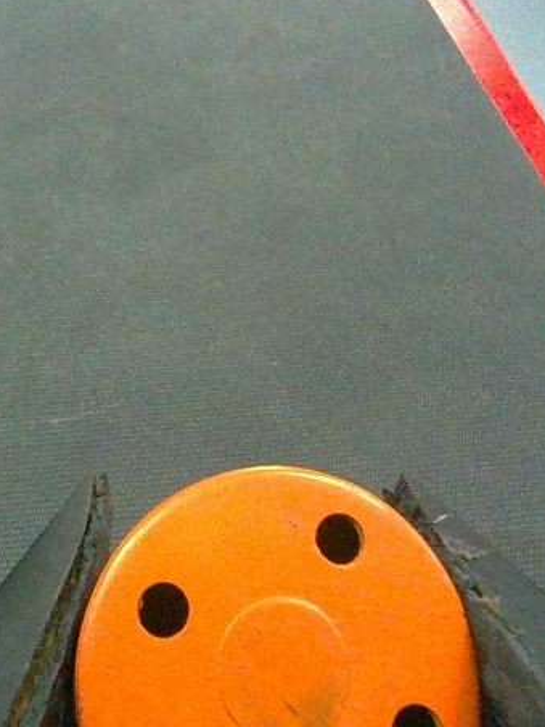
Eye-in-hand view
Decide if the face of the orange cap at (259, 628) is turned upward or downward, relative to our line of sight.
up
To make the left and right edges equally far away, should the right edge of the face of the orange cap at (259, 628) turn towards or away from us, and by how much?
turn it 1° towards us
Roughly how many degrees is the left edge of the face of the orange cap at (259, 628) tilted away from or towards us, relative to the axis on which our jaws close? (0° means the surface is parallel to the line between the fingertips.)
4° away
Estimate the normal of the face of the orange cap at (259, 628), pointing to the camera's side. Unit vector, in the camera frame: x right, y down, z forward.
(0.03, -0.58, -0.81)
